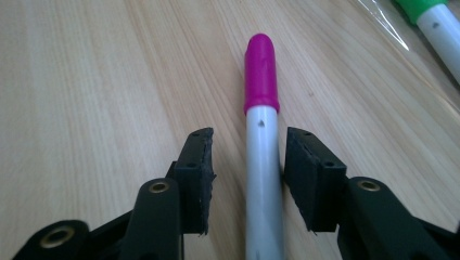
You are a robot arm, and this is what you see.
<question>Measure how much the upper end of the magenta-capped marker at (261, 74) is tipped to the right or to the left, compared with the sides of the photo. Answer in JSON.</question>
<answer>{"direction": "left", "degrees": 3}</answer>
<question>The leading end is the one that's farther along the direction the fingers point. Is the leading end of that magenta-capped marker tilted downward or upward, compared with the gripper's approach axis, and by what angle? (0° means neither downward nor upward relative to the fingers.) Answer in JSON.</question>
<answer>{"direction": "up", "degrees": 45}</answer>
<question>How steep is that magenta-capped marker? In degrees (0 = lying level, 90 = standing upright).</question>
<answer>4 degrees</answer>
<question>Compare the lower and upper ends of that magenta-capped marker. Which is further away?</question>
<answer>upper</answer>
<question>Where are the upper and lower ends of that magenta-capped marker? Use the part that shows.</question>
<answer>(258, 34) and (263, 112)</answer>
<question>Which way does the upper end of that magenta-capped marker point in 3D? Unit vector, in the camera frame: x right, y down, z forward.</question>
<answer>(0.02, -0.89, 0.45)</answer>
